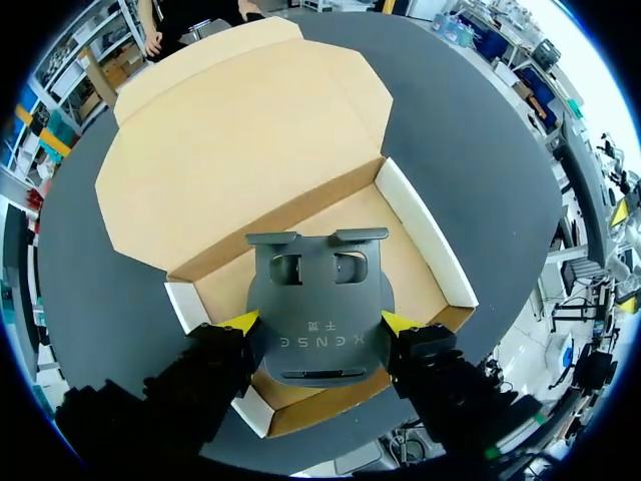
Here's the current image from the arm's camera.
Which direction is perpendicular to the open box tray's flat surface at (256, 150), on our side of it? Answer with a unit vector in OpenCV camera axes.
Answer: (0.22, 0.10, -0.97)
